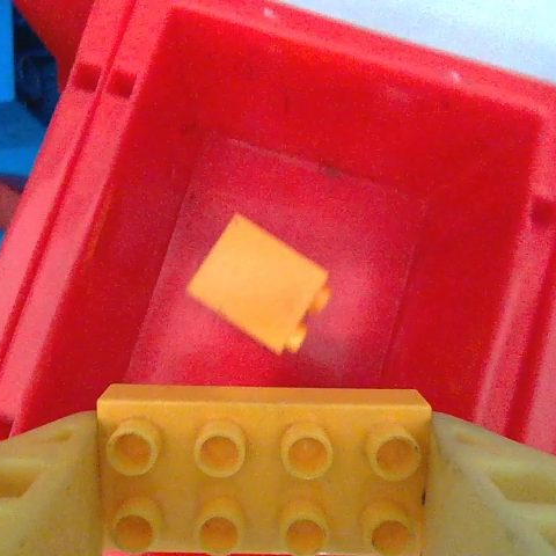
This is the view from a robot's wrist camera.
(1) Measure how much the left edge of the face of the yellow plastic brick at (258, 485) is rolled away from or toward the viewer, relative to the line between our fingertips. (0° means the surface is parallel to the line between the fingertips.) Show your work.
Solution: Normal (right, down, forward): [0.05, 0.07, -1.00]
Line between the fingertips: [1.00, 0.01, 0.04]
Result: 1° toward the viewer.
